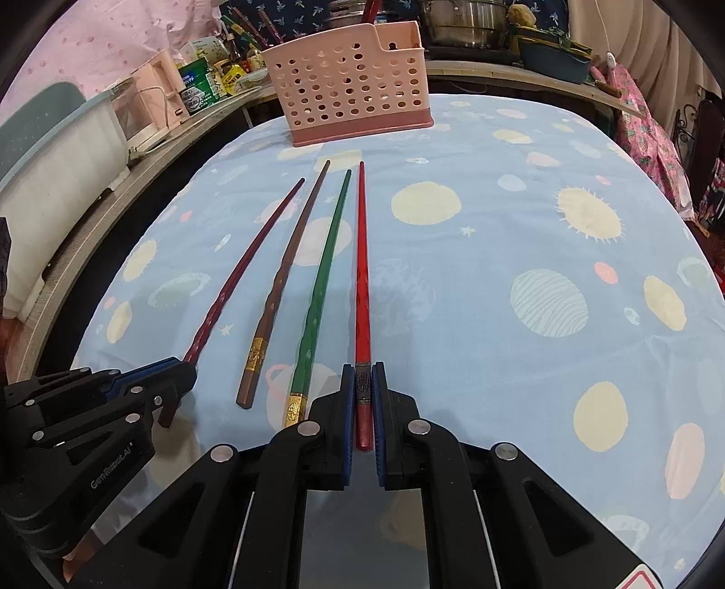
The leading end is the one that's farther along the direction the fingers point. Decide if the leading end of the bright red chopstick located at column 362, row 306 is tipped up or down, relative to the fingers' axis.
up

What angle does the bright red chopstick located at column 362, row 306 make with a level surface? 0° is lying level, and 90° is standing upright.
2°

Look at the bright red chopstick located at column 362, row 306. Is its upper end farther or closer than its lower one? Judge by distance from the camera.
farther

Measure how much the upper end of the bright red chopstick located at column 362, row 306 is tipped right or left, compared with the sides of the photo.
0°

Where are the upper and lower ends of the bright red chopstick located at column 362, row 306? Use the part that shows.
column 361, row 161 and column 364, row 451

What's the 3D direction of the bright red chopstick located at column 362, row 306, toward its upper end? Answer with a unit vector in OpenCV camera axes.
x=-0.01, y=-0.78, z=0.63

